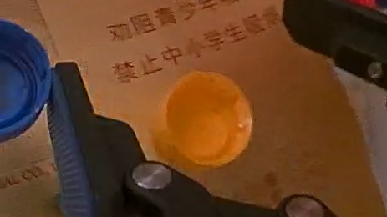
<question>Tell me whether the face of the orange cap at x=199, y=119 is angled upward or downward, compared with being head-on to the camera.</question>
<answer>upward</answer>
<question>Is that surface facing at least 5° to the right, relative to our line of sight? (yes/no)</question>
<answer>yes</answer>
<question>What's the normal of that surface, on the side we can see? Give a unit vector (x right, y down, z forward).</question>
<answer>x=0.35, y=-0.16, z=-0.92</answer>
